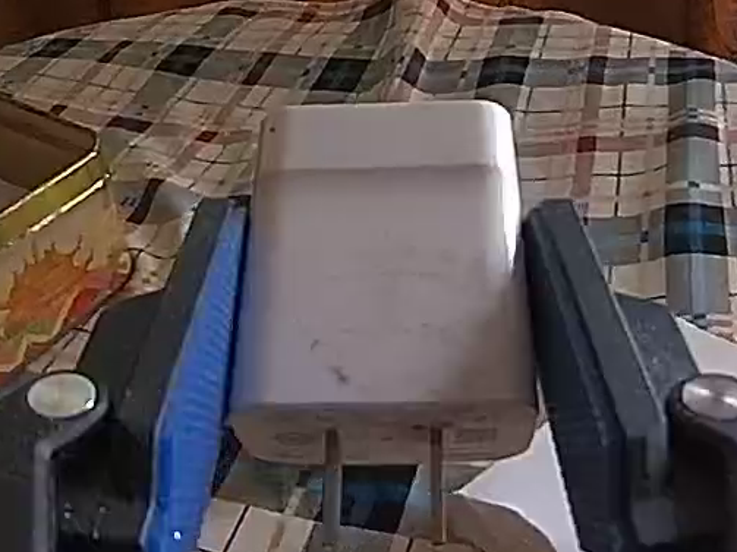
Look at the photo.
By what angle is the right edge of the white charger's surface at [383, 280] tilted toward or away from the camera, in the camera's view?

1 degree toward the camera

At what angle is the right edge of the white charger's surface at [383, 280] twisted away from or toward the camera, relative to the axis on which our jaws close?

1 degree toward the camera

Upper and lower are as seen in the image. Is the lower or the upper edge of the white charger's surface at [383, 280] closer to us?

the lower edge

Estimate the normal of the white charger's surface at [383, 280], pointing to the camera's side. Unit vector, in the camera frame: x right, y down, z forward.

(-0.03, -0.50, -0.87)

